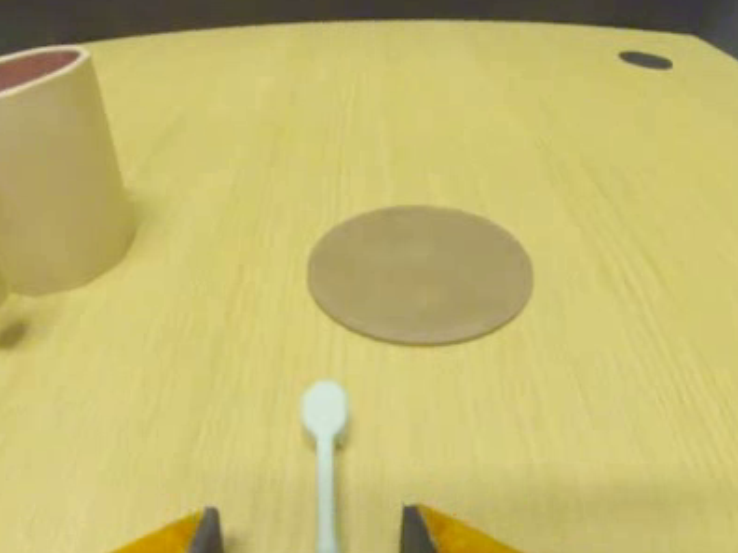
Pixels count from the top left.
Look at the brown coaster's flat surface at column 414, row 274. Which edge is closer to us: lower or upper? Lower.
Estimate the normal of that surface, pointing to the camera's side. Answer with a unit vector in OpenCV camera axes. [-0.02, -0.75, -0.66]
